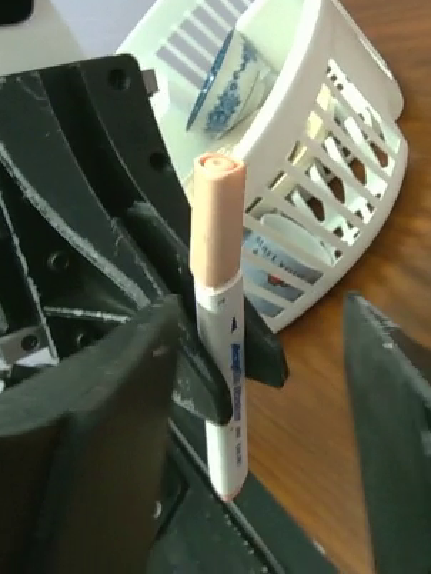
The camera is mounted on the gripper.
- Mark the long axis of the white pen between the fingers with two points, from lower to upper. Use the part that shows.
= (237,499) and (211,154)
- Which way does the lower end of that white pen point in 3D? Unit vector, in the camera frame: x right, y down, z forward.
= [0.07, 0.83, 0.56]
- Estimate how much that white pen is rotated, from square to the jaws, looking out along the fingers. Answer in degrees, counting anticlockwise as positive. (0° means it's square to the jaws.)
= 2
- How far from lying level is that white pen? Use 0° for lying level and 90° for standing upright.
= 43 deg
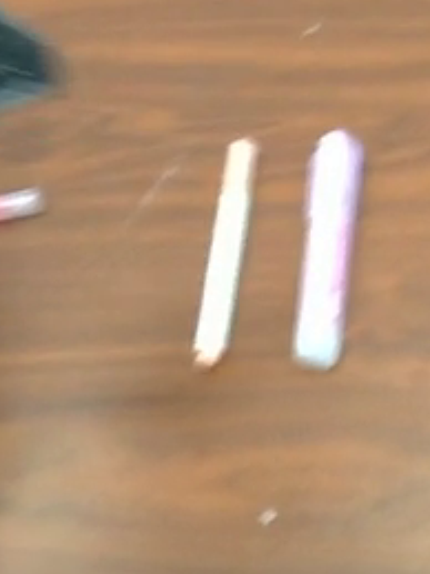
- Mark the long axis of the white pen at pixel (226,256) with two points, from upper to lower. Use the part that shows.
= (245,138) and (207,368)
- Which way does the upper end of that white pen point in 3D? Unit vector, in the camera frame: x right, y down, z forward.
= [0.15, -0.89, 0.43]
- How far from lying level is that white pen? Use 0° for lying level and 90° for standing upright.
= 1 deg
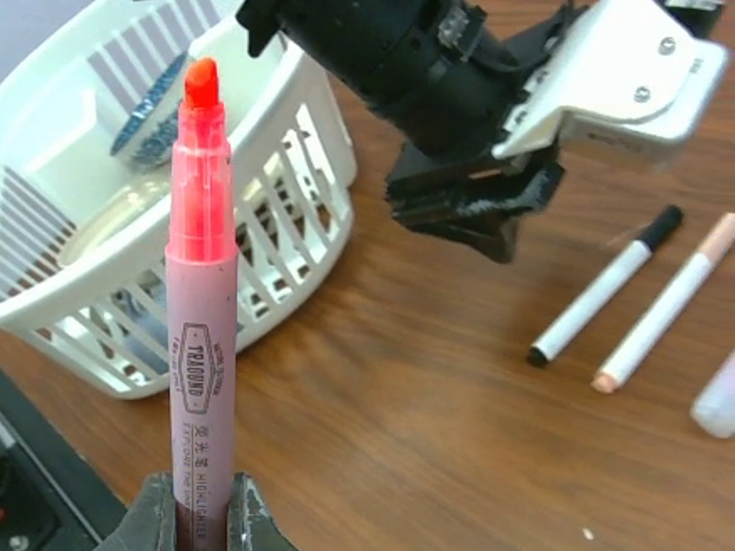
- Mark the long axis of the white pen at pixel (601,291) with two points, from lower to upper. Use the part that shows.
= (530,363) and (681,209)
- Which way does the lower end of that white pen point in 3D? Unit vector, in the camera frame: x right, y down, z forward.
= [-0.67, 0.69, -0.28]
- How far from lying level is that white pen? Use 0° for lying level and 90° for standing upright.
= 0 deg
